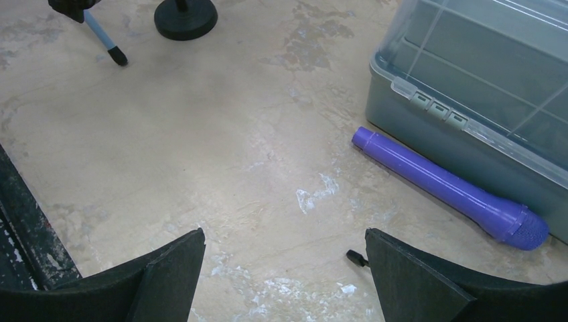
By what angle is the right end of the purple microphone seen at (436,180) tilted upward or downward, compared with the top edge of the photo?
Downward by 30 degrees
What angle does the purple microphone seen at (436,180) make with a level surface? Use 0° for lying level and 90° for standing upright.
4 degrees
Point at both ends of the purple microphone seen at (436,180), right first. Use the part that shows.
(543,242) and (355,133)
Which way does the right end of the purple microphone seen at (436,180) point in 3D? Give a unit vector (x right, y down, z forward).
(0.77, 0.52, -0.37)
